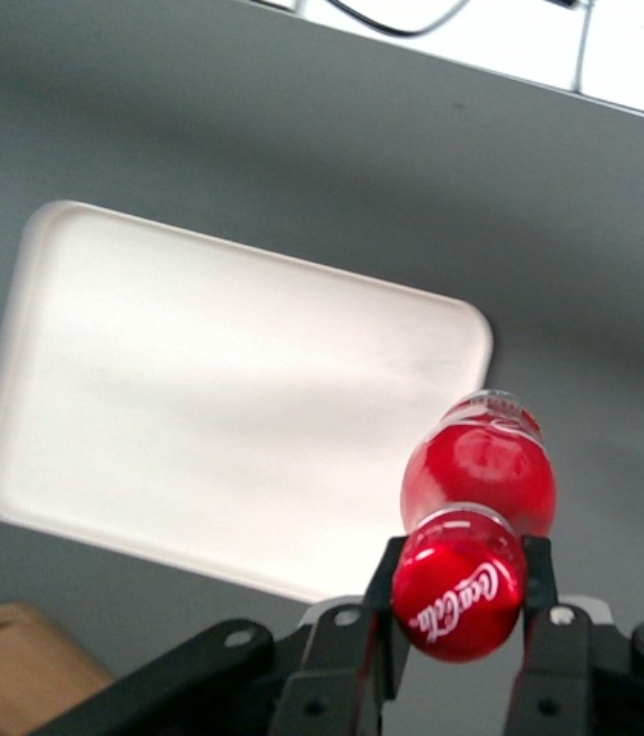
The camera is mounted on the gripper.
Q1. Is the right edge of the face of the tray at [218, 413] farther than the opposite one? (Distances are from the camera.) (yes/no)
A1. no

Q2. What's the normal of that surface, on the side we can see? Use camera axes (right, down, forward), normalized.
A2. (-0.27, 0.04, -0.96)

